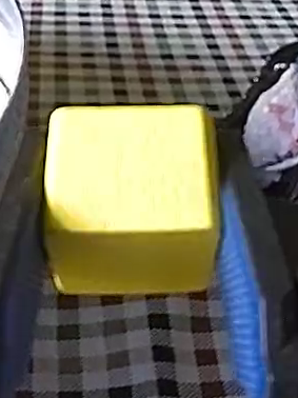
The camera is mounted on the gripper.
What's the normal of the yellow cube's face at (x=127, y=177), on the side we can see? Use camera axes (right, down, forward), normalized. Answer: [0.00, -0.41, -0.91]
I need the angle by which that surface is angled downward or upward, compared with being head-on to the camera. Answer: Up by 26°
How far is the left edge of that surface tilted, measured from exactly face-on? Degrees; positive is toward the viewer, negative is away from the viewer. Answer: -2
